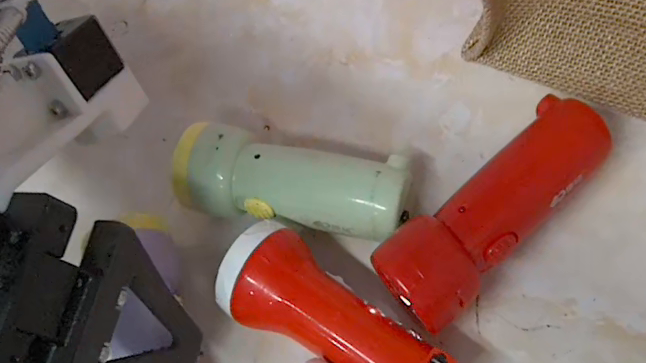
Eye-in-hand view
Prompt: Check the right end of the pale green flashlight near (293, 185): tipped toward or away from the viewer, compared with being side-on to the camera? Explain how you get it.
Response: Ends: right (408, 211); left (172, 158)
Axis, left to right (right, down, forward): [0.93, 0.19, -0.32]
Result: Toward the viewer

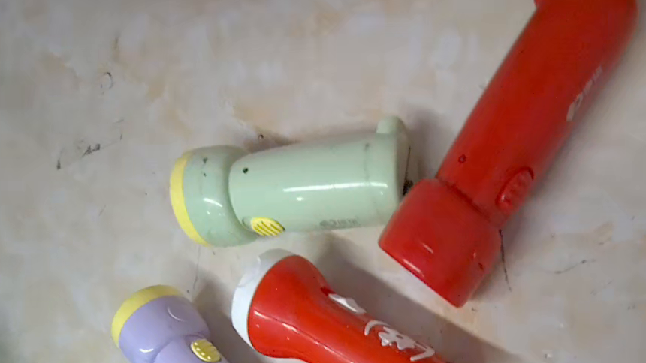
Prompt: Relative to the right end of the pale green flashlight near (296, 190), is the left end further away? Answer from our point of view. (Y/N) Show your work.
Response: Ends: left (173, 208); right (412, 173)
Axis, right to left (right, down, forward): [-0.88, 0.14, 0.45]
Result: Y

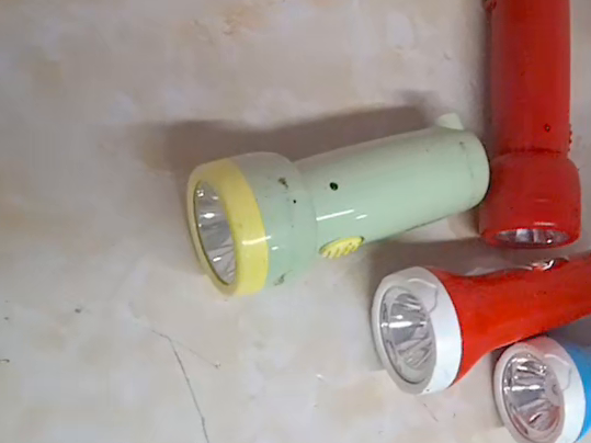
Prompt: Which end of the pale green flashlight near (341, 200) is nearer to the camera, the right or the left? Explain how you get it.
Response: Ends: right (486, 159); left (192, 242)
Axis, left to right (right, down, forward): [0.83, -0.23, 0.51]
Result: The left end

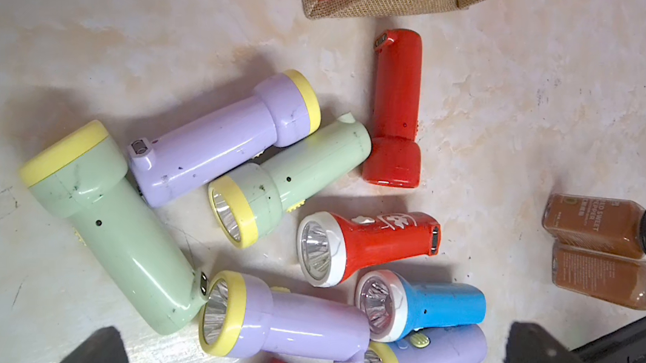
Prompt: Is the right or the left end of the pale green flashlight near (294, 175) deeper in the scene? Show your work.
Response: Ends: left (219, 224); right (365, 128)
Axis, right to left (right, down, forward): [-0.72, 0.47, -0.52]
Result: The right end

